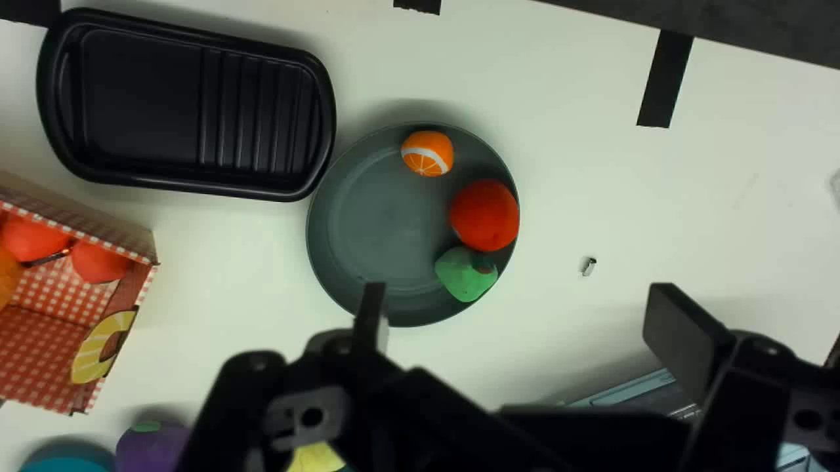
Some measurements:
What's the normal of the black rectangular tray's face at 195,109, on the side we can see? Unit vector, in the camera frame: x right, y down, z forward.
(0.25, 0.38, -0.89)
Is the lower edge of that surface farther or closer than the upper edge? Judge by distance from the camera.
Farther.
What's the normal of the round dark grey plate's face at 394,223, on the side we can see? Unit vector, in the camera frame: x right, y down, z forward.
(0.24, 0.38, -0.90)
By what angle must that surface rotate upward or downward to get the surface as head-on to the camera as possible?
Turn it up by 21 degrees.
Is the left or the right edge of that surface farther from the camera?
Right.
